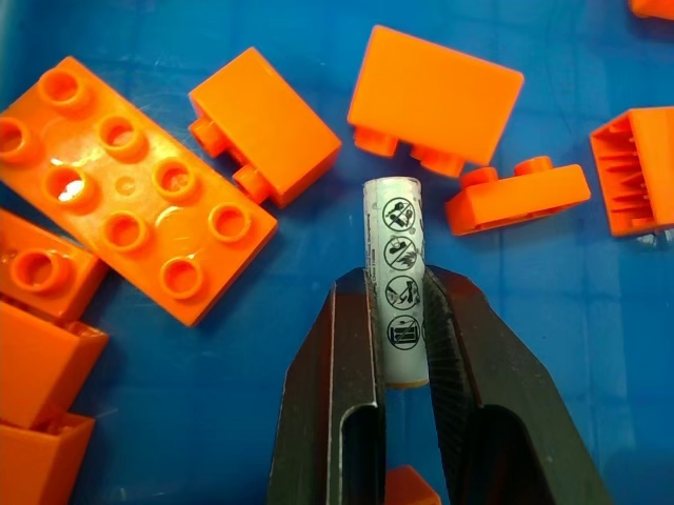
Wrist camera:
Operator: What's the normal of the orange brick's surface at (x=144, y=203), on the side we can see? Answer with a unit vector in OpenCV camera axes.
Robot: [0.18, -0.17, -0.97]
